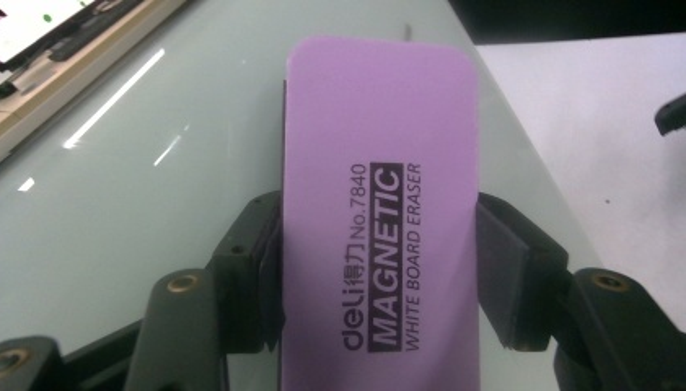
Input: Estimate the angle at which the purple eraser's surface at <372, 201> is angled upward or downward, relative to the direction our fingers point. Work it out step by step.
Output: Normal (right, down, forward): (0.08, -0.10, -0.99)
Fingers: (-0.01, -0.30, 0.95)
Result: Up by 23°.
